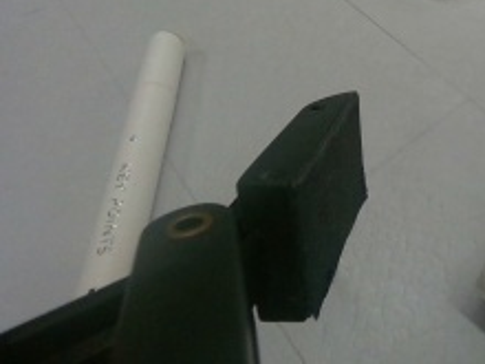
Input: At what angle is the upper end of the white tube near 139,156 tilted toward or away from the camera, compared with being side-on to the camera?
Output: 36° away
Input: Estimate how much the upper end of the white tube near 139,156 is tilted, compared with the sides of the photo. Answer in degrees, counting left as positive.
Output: -16
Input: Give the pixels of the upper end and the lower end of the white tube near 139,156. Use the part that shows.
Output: 173,34 and 100,294
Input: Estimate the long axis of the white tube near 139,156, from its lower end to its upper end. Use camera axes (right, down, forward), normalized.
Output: [0.05, -0.84, 0.54]
